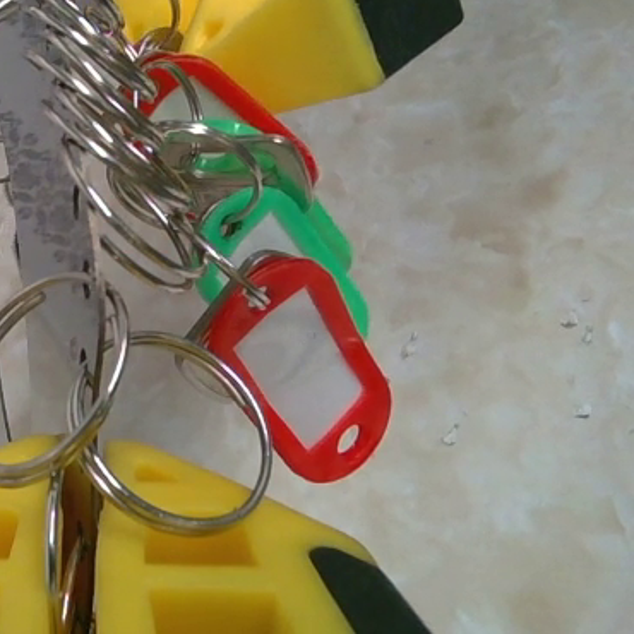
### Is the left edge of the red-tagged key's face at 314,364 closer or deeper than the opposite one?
closer

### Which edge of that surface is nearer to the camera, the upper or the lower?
the upper edge

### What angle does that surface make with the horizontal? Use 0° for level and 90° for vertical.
74 degrees

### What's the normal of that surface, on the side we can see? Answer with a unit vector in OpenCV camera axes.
x=0.60, y=0.29, z=-0.74

